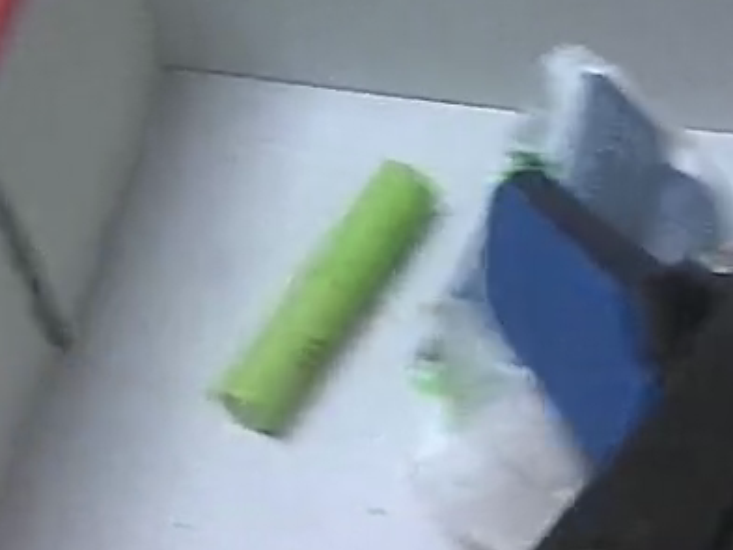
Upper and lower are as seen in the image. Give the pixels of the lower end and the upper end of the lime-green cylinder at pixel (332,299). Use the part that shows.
(240,426) and (421,170)
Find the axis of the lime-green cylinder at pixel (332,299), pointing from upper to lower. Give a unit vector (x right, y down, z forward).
x=-0.51, y=0.76, z=-0.40
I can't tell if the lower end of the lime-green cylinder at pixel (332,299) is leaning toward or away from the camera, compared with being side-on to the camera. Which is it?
Toward.
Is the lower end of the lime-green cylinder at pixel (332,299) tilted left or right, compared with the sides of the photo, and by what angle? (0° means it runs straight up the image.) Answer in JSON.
{"direction": "left", "degrees": 35}
